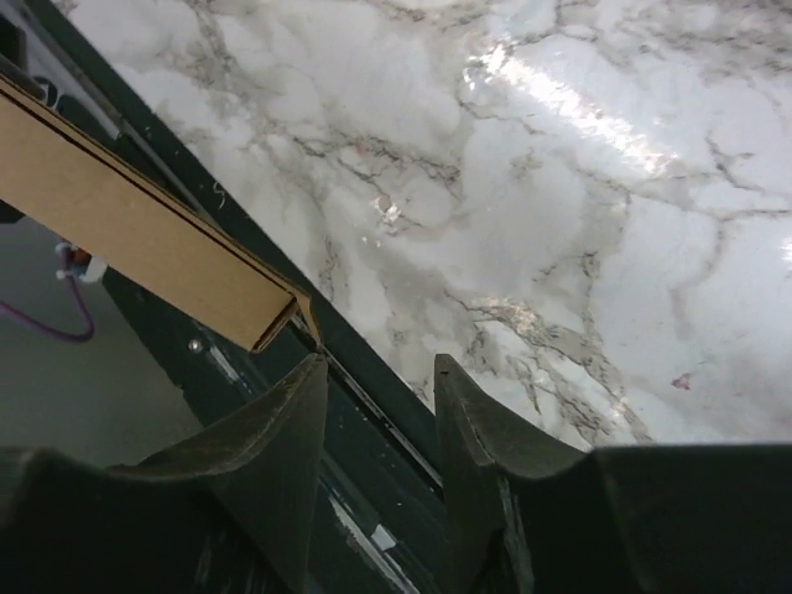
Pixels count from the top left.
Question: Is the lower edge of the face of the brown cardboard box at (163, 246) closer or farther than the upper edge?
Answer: Farther.

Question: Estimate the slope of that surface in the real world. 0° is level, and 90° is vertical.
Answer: 46°.

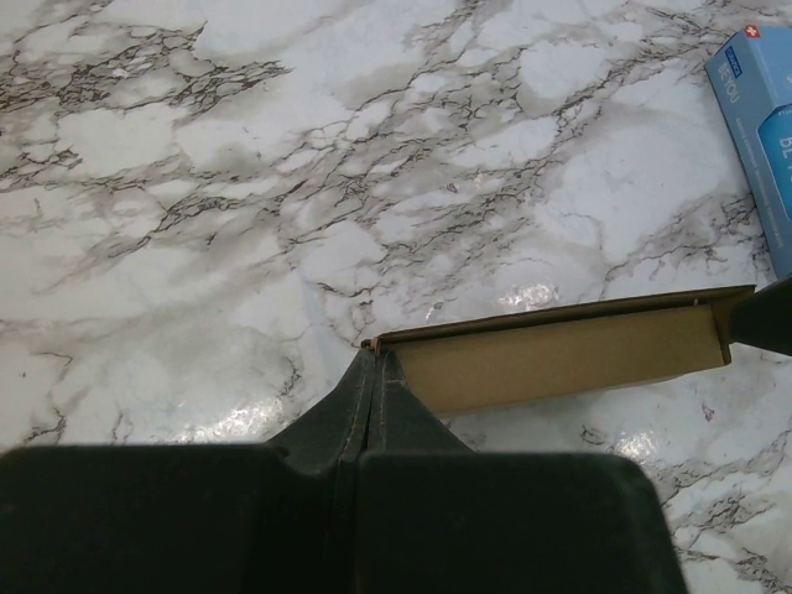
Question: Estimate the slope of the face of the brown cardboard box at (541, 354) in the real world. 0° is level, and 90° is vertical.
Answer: 12°.

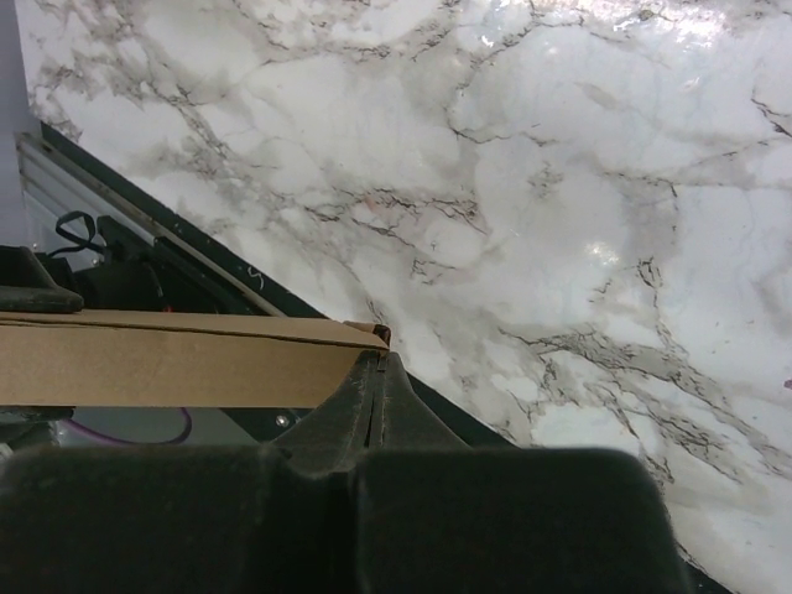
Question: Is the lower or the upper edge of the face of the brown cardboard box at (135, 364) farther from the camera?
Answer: The lower edge.

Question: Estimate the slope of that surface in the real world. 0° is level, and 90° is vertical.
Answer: 48°.

